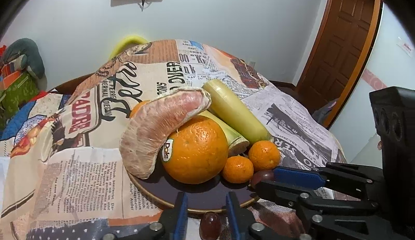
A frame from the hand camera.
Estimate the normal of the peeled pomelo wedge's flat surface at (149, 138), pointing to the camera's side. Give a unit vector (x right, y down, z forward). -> [0.02, 0.00, -1.00]
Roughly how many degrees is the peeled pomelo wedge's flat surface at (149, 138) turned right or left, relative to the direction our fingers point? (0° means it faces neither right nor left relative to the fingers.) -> 1 deg right
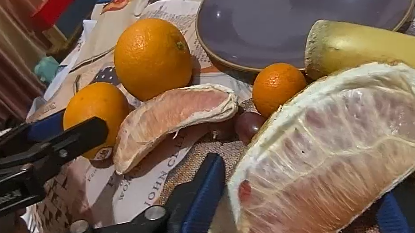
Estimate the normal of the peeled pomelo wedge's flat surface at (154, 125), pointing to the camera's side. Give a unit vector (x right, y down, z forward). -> [-0.54, -0.42, -0.73]
